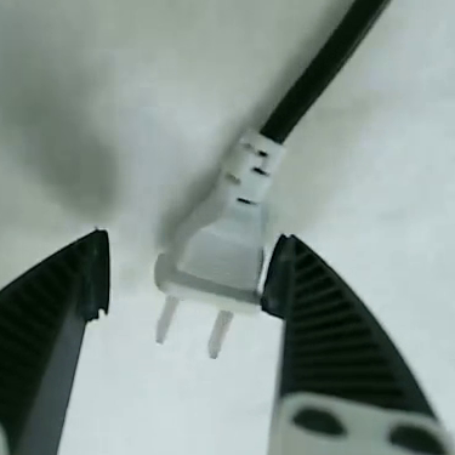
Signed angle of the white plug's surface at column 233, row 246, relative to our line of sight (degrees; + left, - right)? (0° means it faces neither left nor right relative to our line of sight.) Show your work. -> Normal (right, down, forward): [0.13, 0.36, -0.92]
Result: -9
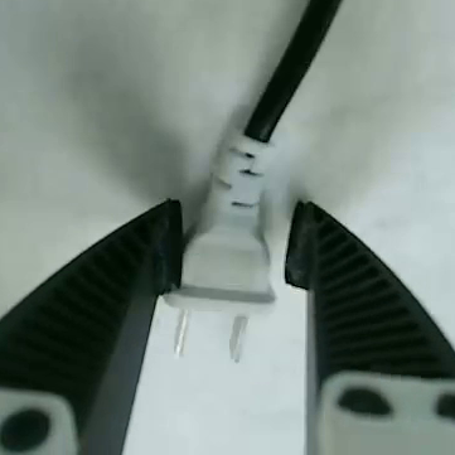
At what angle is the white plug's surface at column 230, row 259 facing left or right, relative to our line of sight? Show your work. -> Normal (right, down, forward): [-0.02, 0.20, -0.98]
Result: 1° left.
